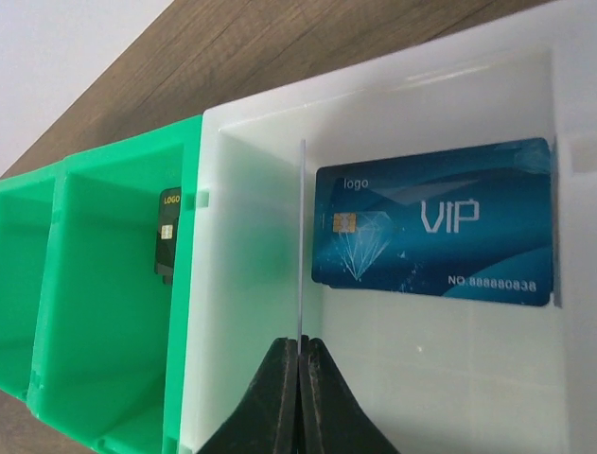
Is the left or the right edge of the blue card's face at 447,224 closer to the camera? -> Right
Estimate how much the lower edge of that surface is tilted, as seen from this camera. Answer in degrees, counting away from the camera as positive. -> -7
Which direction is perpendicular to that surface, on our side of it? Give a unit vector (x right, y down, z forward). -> [-0.55, -0.11, -0.83]
